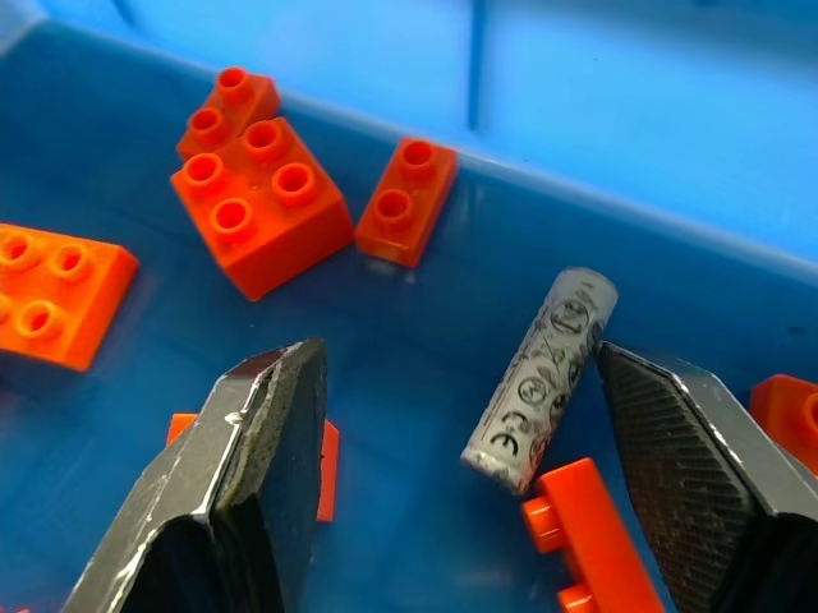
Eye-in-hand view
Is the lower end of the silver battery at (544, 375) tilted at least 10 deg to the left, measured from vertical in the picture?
yes

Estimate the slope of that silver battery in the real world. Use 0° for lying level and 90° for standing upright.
1 deg

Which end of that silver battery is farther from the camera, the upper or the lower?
upper

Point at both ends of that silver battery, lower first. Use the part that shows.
(491, 478) and (595, 271)

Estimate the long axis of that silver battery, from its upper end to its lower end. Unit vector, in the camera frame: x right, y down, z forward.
x=-0.50, y=0.82, z=-0.28

